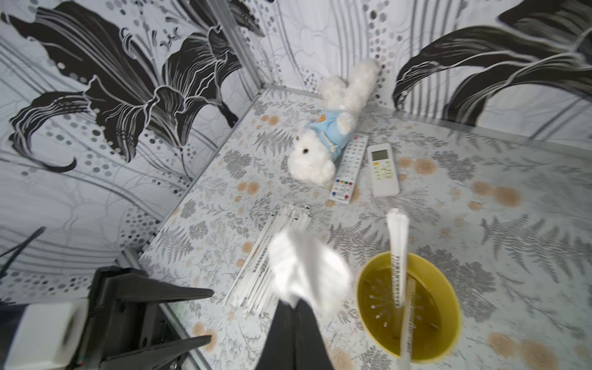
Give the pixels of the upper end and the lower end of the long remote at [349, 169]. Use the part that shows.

[360, 133] and [338, 202]

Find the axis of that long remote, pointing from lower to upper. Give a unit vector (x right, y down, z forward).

x=0.37, y=-0.89, z=0.28

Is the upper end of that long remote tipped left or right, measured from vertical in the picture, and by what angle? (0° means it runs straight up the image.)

18 deg right

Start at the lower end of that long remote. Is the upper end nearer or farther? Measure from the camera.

farther

